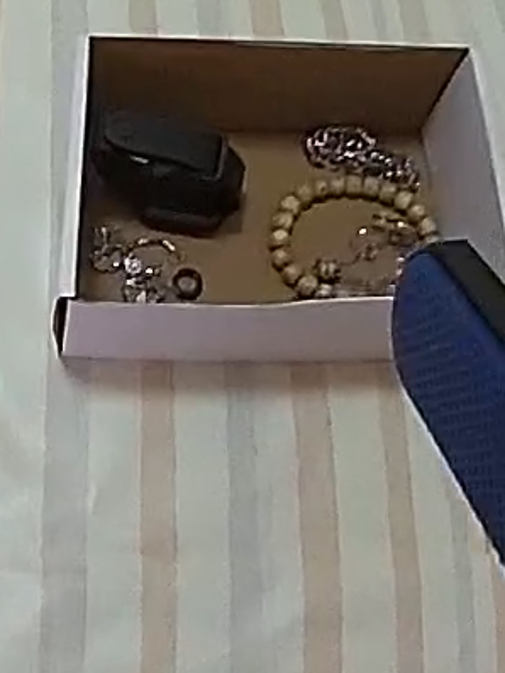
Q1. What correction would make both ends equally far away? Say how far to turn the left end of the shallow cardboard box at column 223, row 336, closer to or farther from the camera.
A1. turn it farther from the camera by 7°

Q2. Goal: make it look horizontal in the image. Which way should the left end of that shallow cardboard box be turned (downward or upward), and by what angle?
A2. turn it upward by 1°

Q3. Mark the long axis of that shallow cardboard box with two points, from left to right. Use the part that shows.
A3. column 52, row 334 and column 392, row 331

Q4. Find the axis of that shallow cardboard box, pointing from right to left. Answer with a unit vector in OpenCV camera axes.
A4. (-0.99, -0.01, -0.15)

